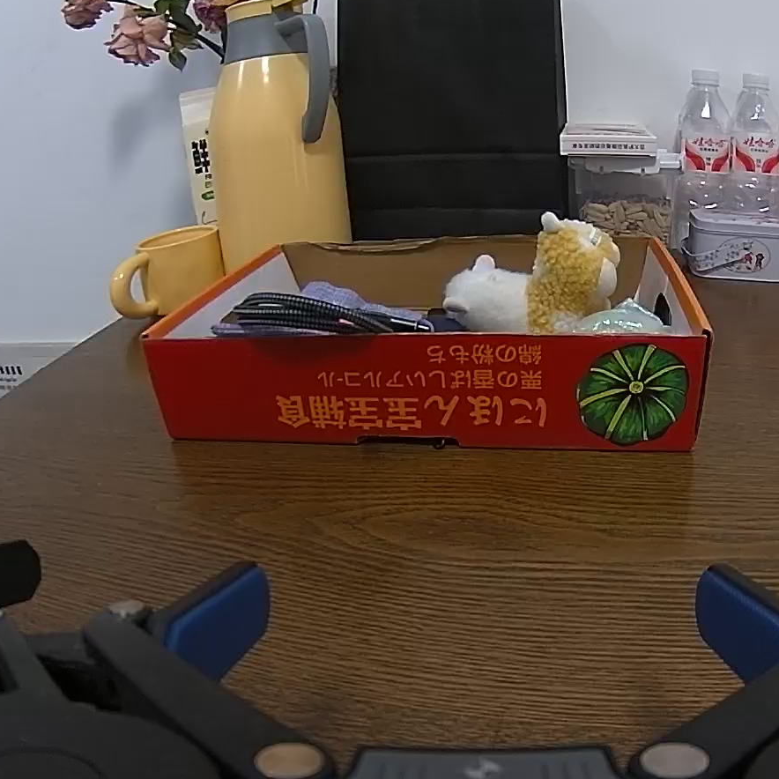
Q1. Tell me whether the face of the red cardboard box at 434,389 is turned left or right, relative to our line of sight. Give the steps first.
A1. Normal (right, down, forward): x=-0.23, y=0.49, z=-0.84
Result: left

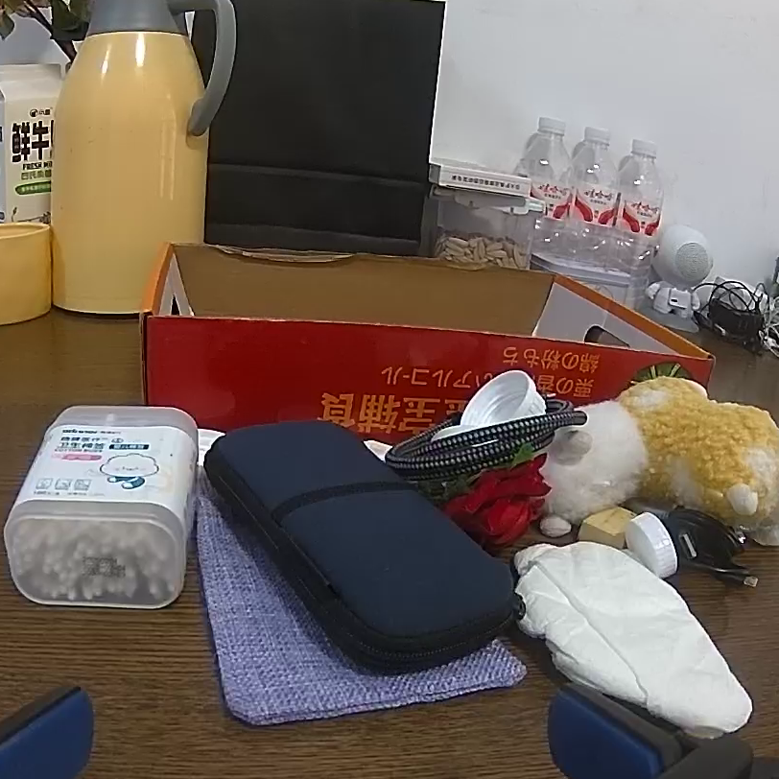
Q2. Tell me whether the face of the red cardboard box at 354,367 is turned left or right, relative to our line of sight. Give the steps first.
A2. Normal (right, down, forward): x=0.23, y=0.38, z=-0.89
Result: right

